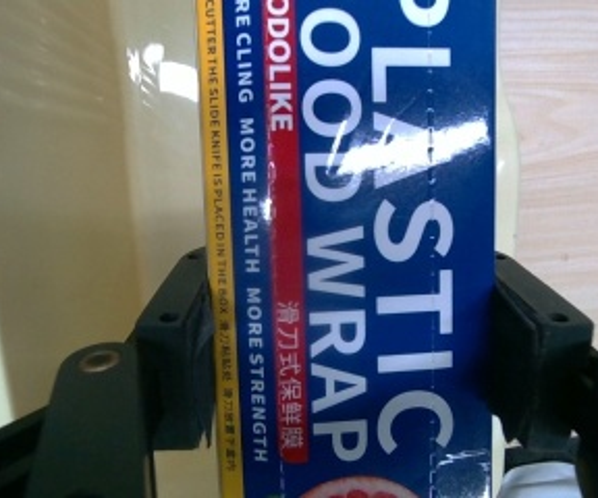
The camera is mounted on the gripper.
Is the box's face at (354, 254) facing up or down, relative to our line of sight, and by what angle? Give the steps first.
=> Normal (right, down, forward): x=0.07, y=0.07, z=-0.99
Result: down by 5 degrees
